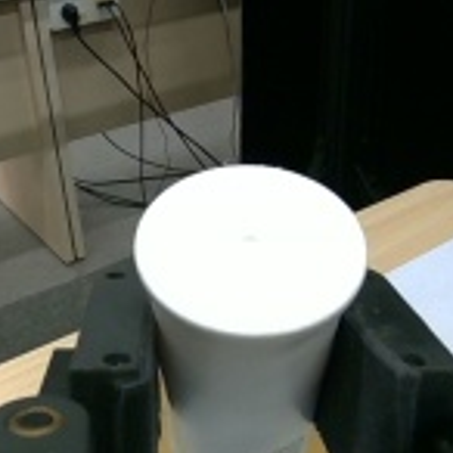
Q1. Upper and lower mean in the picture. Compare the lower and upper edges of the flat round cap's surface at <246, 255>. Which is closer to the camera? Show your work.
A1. Normal (right, down, forward): [0.03, -0.62, -0.79]
Result: lower

